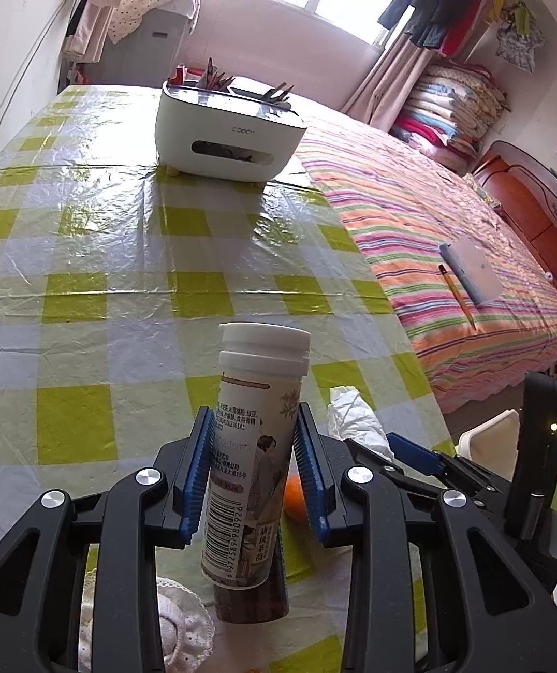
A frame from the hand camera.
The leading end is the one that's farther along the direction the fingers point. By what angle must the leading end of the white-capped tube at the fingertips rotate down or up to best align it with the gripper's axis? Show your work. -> Ends: upper [268, 324]; lower [233, 590]
Axis, lower to upper (right, down, forward): x=0.11, y=-0.99, z=0.02
Fingers: x=-0.09, y=-0.25, z=0.96
Result: Turn it down by 75°.
